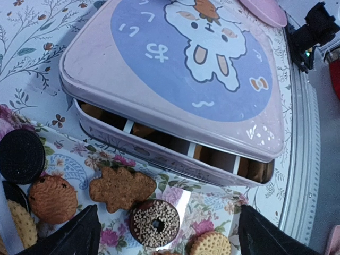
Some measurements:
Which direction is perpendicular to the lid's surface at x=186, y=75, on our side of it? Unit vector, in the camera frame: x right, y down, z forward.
x=0.35, y=-0.30, z=-0.89
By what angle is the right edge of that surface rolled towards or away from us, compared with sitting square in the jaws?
21° away from us
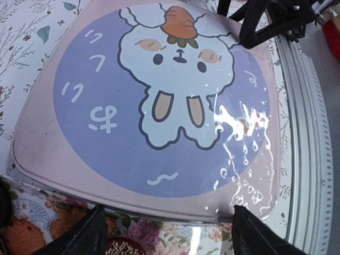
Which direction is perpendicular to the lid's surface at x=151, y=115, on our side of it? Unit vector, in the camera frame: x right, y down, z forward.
x=0.23, y=-0.30, z=-0.93
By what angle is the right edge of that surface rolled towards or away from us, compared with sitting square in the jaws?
13° away from us
